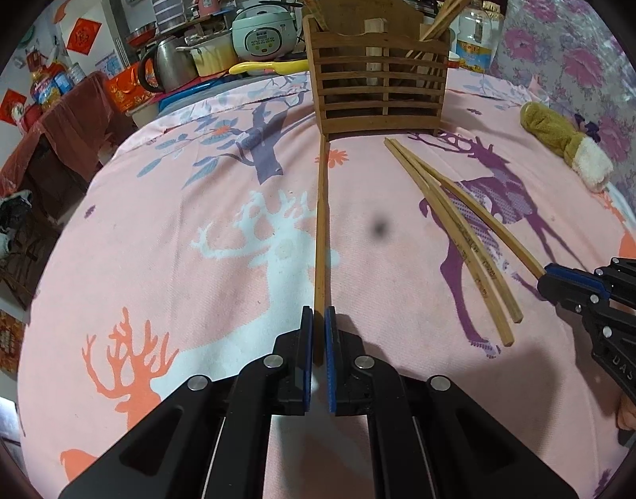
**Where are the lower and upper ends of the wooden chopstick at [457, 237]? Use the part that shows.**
[510, 345] and [385, 138]

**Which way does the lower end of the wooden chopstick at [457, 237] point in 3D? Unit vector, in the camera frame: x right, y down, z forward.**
[0.20, 0.79, -0.58]

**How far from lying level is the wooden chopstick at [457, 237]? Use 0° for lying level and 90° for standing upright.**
0°.

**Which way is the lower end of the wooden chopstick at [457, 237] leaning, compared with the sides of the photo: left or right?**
Right.

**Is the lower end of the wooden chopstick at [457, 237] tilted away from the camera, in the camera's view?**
No.

